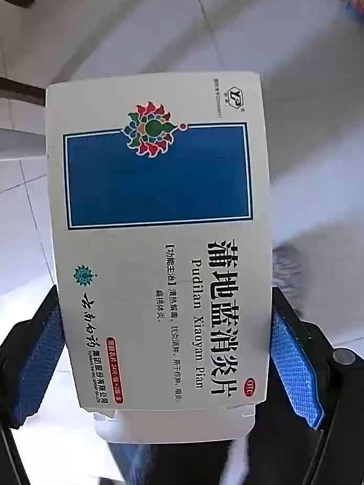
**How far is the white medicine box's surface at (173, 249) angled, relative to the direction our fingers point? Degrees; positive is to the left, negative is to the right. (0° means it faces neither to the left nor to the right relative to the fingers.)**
1

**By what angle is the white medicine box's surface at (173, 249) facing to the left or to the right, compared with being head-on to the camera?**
1° to the right.

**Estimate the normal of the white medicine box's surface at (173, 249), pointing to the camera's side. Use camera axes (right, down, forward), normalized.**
[0.05, 0.10, -0.99]

